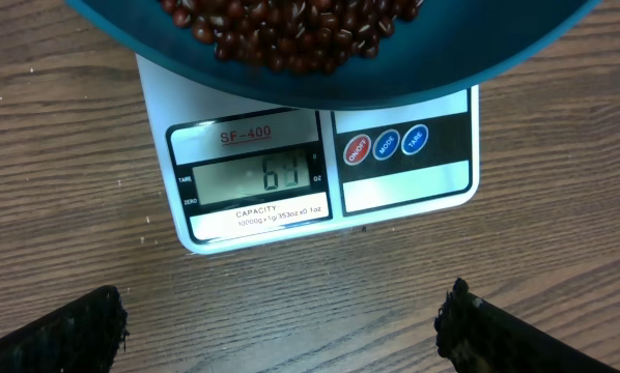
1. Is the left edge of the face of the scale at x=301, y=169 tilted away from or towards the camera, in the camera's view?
Towards.
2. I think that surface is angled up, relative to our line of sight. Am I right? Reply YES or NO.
NO
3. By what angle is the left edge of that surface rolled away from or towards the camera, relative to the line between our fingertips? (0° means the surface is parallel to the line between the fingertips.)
Towards by 7°.
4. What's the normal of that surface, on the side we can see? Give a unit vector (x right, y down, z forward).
(0.18, 0.23, -0.96)
